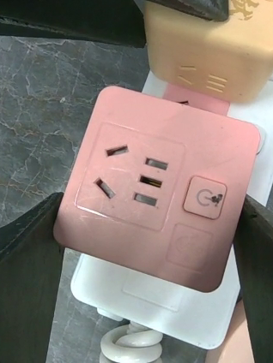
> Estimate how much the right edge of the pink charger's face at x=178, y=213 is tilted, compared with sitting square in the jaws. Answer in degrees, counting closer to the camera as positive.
4
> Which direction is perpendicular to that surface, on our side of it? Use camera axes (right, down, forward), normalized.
x=-0.11, y=-0.07, z=-0.99
